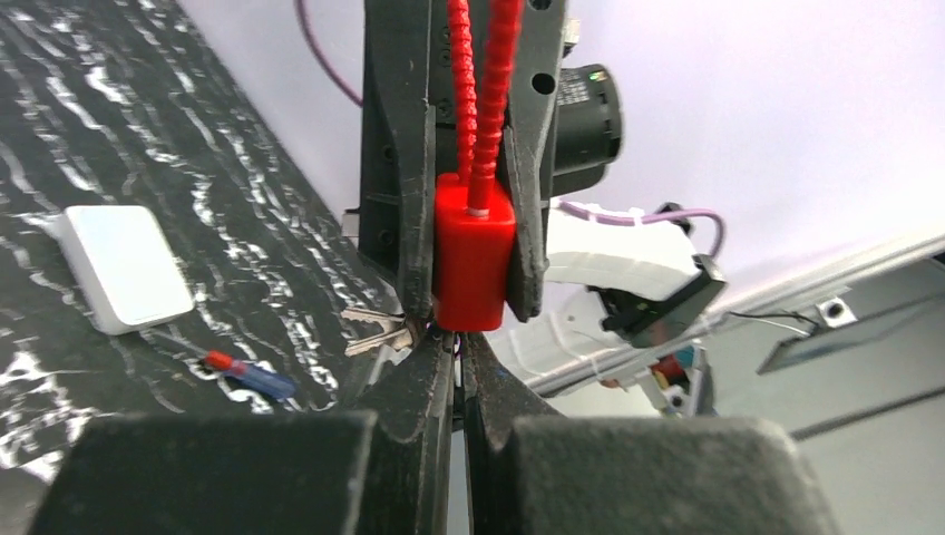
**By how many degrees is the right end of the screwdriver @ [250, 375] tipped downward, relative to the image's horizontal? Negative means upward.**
23

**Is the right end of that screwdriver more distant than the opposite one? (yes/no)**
Yes.

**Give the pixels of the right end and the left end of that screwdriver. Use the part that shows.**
[293, 393] and [205, 356]

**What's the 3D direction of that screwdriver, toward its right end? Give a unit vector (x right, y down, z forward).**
[0.49, 0.50, 0.72]

